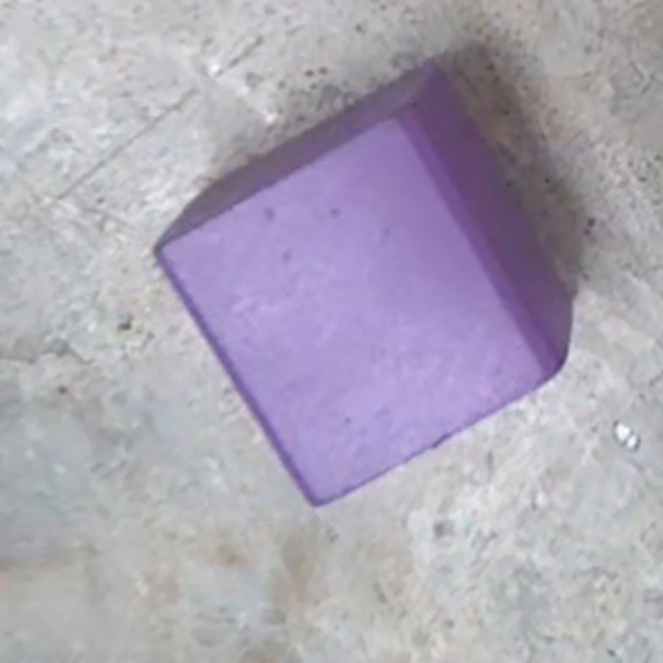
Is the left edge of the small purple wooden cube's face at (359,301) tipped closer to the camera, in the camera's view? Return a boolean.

False

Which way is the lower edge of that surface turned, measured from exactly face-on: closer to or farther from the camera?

Farther

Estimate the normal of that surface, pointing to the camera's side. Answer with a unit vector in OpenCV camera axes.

[-0.22, 0.41, -0.89]

